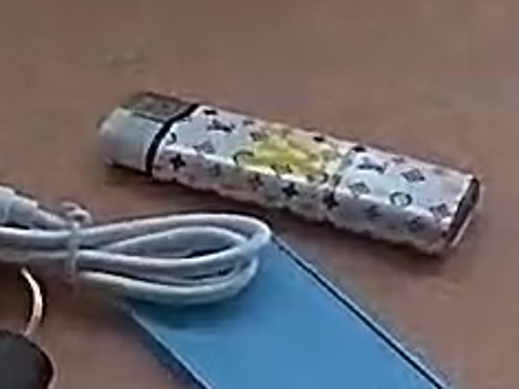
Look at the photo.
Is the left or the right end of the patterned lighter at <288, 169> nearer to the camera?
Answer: Right.
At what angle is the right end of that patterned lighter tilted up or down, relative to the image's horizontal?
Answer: Down by 15°.
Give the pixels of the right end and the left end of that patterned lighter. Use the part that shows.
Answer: <471, 222> and <103, 121>
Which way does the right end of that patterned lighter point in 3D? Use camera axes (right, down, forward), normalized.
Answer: (0.91, 0.25, -0.33)
